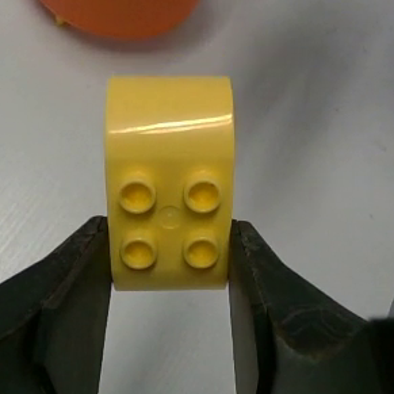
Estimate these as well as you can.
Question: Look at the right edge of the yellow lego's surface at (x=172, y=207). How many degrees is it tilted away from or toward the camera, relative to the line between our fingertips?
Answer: 4° away.

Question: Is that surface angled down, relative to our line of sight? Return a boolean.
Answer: True

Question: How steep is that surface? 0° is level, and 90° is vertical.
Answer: 44°.

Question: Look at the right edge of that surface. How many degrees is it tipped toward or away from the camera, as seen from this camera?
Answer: 1° away.

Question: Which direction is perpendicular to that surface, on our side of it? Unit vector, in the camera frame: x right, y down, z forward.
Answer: x=0.06, y=0.38, z=-0.92

